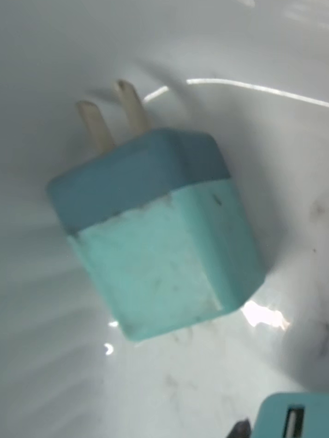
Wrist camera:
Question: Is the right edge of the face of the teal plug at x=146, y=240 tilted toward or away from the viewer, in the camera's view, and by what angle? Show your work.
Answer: Normal (right, down, forward): x=-0.43, y=0.22, z=-0.87
Result: 29 degrees toward the viewer

